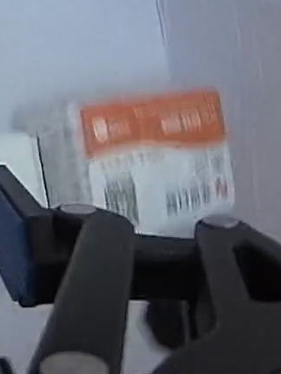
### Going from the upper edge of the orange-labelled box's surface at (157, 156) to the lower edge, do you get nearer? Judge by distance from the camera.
Yes.

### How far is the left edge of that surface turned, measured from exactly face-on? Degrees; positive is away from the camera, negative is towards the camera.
-48

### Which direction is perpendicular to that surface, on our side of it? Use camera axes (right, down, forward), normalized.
(0.72, -0.09, -0.69)

